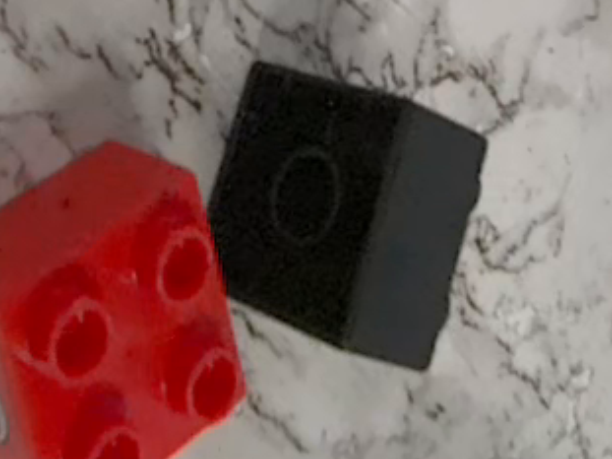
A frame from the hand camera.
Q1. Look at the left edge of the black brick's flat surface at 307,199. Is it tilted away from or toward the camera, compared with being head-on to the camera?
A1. away

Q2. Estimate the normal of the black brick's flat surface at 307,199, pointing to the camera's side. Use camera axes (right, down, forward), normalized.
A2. (-0.64, -0.14, -0.76)

